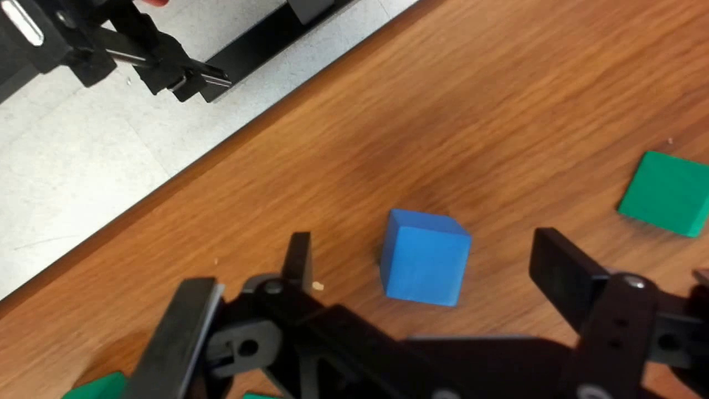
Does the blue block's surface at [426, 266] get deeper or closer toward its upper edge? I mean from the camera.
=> Closer
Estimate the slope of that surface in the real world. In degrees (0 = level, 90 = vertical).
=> 1 deg
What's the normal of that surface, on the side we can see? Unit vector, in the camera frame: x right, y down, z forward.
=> [-0.01, 0.23, -0.97]
